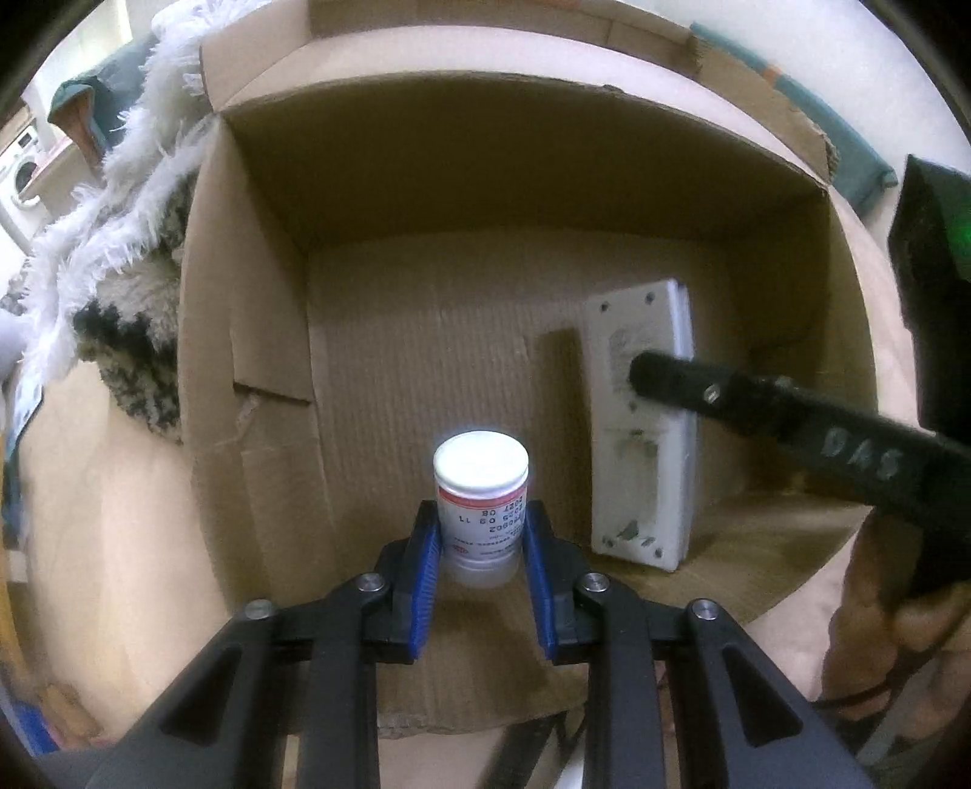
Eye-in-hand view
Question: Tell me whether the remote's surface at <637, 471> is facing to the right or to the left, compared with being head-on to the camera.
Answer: To the left.

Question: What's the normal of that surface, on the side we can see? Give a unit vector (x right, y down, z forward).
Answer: [-0.84, 0.06, -0.54]

